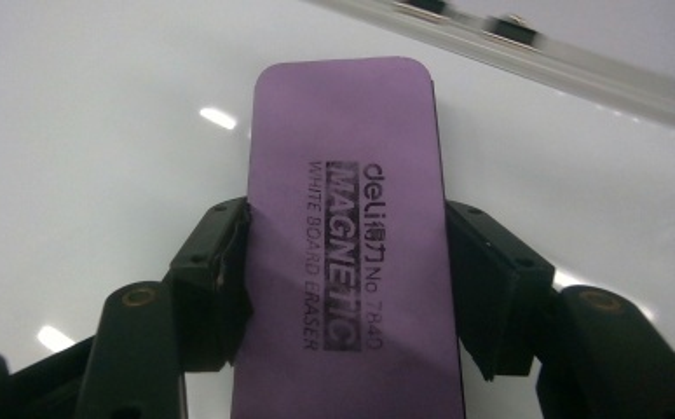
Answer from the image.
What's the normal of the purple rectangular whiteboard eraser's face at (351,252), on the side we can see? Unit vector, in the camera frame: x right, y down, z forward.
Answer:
[-0.03, -0.26, -0.96]
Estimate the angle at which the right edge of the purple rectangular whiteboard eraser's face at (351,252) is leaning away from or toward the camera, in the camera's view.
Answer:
0 deg
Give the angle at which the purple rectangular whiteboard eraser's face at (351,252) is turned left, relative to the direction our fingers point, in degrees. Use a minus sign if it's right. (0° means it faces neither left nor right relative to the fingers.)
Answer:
8
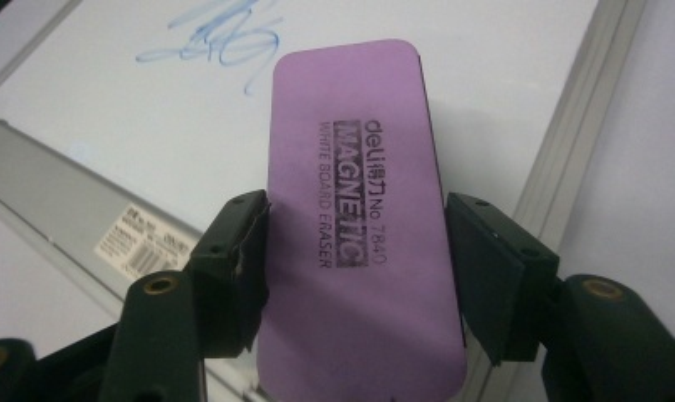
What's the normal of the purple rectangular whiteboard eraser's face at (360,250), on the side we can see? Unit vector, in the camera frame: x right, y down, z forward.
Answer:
[-0.13, -0.36, -0.92]
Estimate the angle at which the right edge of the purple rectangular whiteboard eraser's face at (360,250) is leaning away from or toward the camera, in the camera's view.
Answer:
toward by 4 deg
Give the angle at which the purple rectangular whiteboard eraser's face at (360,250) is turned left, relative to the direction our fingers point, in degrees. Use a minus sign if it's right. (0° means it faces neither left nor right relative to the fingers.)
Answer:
14
